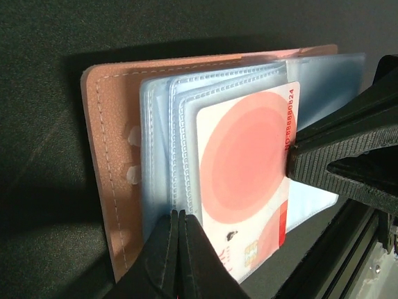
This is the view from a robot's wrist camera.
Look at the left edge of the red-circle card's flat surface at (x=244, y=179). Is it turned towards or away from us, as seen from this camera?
Towards us
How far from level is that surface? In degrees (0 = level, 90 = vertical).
9°
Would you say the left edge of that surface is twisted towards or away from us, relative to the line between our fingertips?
Towards us
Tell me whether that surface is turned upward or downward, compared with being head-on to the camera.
Downward
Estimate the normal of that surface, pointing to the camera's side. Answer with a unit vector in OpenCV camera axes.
(0.63, 0.24, -0.74)
